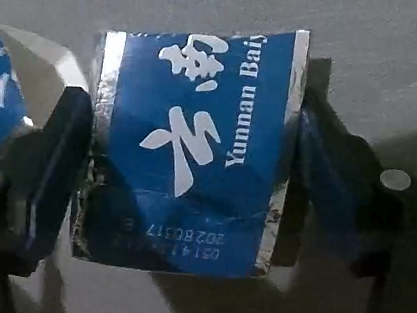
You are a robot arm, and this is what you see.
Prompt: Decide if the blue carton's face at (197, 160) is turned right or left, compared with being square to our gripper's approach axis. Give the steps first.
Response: Normal (right, down, forward): [-0.17, 0.13, -0.98]
Fingers: [-0.05, -0.62, 0.79]
Result: Left

